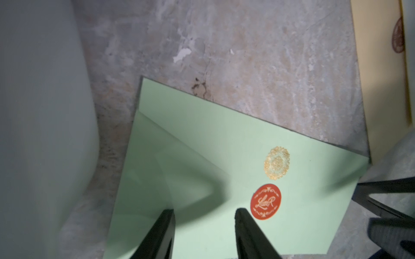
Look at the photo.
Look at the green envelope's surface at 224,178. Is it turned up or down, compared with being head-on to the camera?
down
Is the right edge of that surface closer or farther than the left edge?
farther
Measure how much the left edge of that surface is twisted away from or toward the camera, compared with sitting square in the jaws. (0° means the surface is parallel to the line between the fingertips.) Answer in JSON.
{"direction": "toward", "degrees": 17}
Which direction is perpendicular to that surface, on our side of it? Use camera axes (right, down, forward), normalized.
[0.31, 0.18, -0.93]
